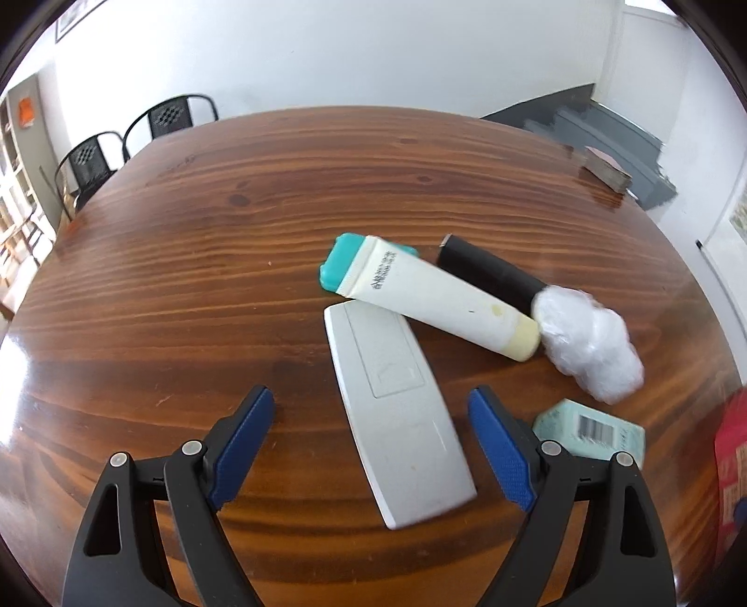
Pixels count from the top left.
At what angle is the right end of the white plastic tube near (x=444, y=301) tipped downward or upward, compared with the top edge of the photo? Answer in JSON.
{"direction": "down", "degrees": 25}

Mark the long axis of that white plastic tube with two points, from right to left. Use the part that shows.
(x=536, y=347) and (x=349, y=258)

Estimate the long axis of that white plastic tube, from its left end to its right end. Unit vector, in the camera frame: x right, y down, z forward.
(0.91, 0.41, -0.01)

